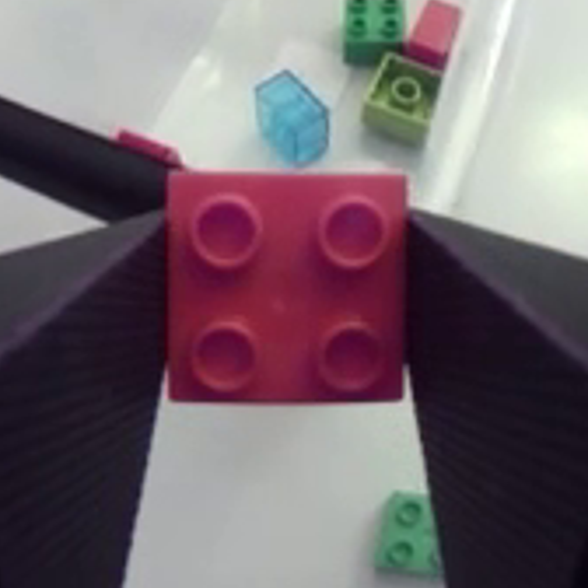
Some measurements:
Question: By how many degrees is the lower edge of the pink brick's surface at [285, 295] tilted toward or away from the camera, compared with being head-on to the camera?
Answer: away from the camera by 5 degrees

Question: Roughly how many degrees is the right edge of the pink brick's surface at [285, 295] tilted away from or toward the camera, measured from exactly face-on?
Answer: away from the camera by 1 degree

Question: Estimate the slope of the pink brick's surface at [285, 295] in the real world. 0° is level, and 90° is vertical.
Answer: 26 degrees

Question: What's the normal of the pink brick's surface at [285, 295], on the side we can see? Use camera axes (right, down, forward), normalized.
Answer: [0.02, 0.08, -1.00]

